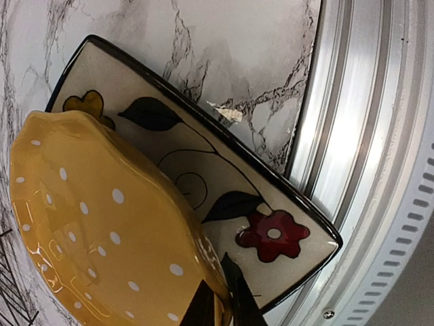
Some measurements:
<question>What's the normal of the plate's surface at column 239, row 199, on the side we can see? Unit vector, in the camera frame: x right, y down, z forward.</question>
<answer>x=-0.19, y=0.23, z=-0.95</answer>
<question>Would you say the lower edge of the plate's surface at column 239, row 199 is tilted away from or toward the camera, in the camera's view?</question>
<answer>away</answer>
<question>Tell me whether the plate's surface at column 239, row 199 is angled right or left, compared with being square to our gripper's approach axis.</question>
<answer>left</answer>
